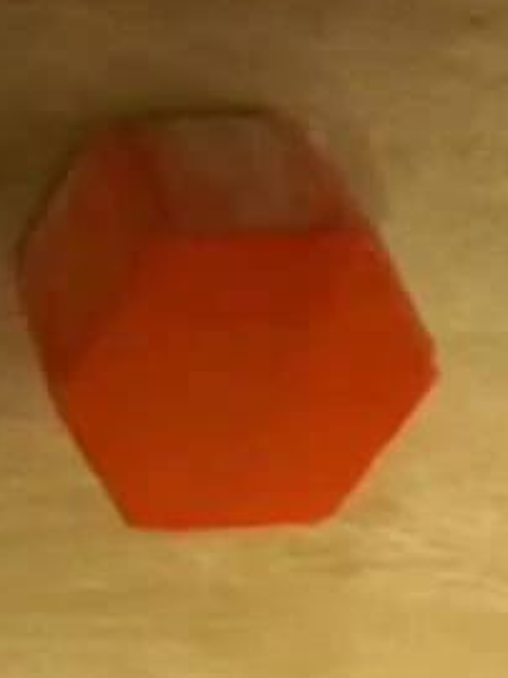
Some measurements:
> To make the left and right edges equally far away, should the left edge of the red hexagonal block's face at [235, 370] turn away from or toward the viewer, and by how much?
turn it away from the viewer by 16 degrees
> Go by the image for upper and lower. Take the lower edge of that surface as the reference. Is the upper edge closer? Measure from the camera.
yes
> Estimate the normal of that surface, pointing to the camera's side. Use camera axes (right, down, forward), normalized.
[0.24, 0.47, -0.85]
